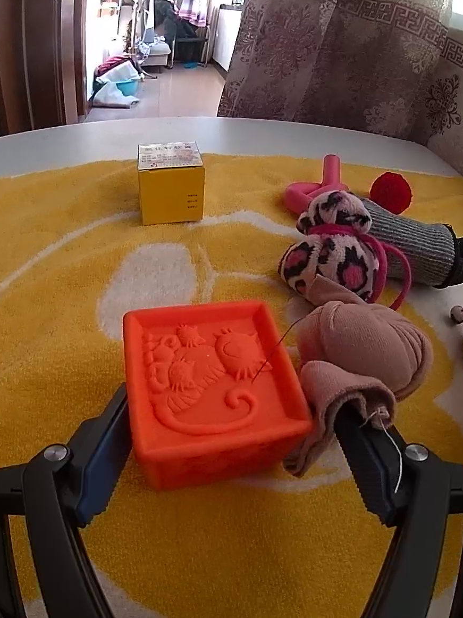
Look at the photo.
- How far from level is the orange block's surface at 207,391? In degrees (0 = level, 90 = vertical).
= 2°.
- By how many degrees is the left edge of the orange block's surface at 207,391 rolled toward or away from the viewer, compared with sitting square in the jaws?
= Toward by 8°.
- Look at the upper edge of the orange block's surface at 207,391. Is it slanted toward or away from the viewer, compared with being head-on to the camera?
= Away.
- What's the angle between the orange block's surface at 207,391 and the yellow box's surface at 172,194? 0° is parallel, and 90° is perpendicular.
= 85°.
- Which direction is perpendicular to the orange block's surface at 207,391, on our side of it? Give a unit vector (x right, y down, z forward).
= x=0.13, y=-0.62, z=-0.78
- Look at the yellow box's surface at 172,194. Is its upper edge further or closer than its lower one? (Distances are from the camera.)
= Closer.
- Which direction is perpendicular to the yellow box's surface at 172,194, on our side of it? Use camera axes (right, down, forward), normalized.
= x=0.23, y=0.72, z=-0.65
